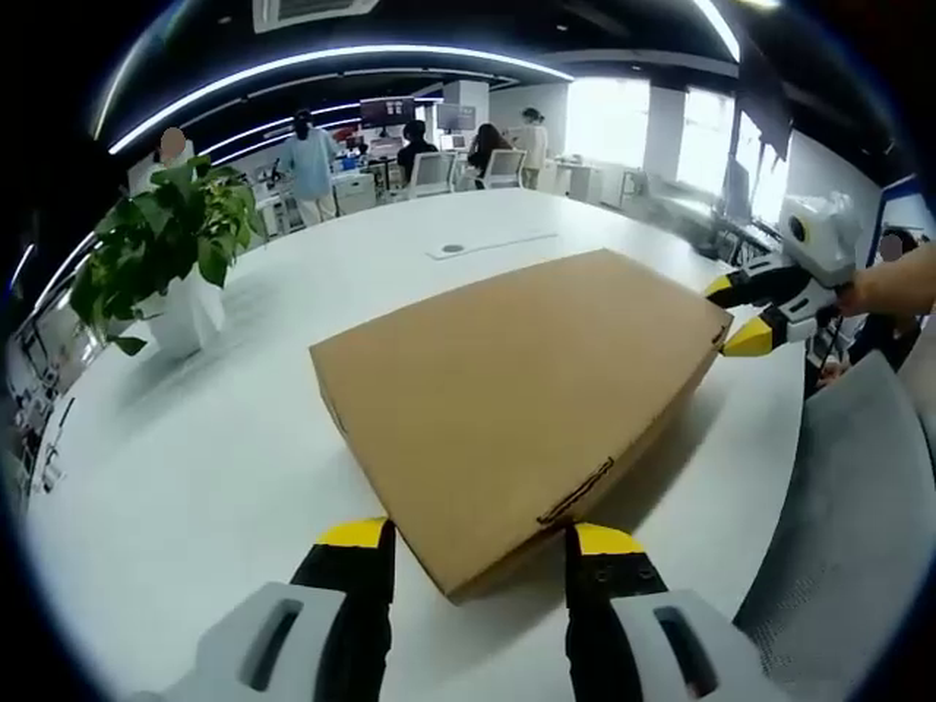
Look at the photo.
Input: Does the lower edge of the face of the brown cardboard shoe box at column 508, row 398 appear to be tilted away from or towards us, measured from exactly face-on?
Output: Towards.
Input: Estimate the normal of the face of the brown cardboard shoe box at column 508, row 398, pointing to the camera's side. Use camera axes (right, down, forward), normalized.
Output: (-0.03, -0.78, -0.63)
